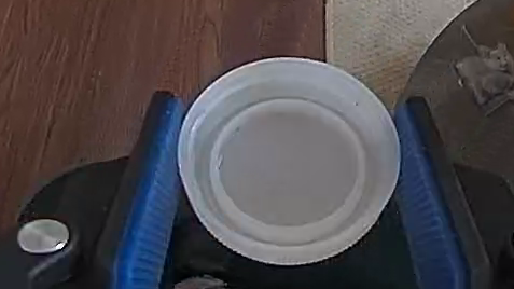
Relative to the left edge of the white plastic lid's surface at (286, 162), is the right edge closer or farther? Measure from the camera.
farther
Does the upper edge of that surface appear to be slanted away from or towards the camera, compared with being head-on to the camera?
away
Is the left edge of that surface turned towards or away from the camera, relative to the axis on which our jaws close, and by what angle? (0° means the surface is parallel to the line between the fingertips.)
towards by 7°
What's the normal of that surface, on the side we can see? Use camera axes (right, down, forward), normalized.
[0.10, -0.19, -0.98]
